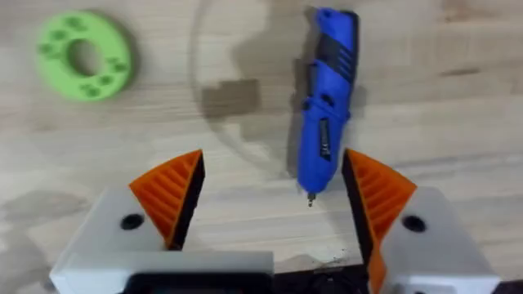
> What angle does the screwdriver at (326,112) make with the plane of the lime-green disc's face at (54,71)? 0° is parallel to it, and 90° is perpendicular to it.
2 degrees
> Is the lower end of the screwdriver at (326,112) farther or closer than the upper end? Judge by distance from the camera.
Farther
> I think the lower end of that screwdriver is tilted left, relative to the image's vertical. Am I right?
Yep
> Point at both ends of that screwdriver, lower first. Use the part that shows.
(312,206) and (342,9)
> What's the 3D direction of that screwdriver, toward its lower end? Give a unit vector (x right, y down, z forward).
x=-0.09, y=0.95, z=0.29
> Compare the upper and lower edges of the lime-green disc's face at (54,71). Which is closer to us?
Upper
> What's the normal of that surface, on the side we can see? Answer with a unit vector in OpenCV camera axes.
x=0.05, y=0.33, z=-0.94
